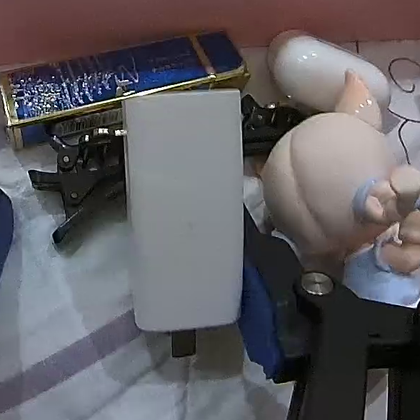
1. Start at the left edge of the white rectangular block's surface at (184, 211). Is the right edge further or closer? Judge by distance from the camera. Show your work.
Normal (right, down, forward): [0.20, 0.20, -0.96]
Result: further
